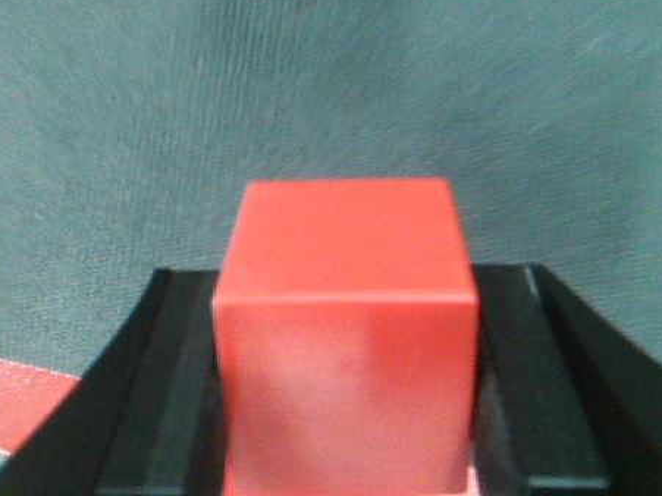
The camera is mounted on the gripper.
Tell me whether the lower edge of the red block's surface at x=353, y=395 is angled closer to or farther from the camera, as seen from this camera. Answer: Farther.
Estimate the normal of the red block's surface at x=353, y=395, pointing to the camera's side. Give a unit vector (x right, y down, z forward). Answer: x=-0.01, y=0.58, z=-0.82
